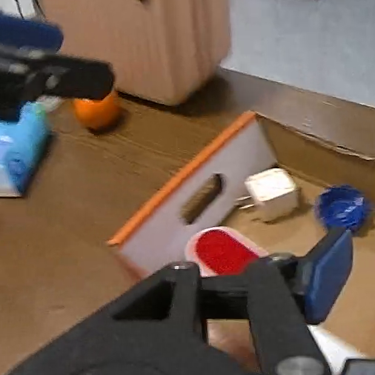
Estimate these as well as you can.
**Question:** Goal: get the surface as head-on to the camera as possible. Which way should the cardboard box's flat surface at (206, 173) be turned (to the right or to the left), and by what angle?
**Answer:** turn it 39° left

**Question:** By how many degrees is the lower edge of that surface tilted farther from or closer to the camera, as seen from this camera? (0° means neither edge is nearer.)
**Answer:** 7° farther

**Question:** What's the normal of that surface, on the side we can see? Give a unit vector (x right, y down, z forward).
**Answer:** [0.59, 0.12, -0.80]

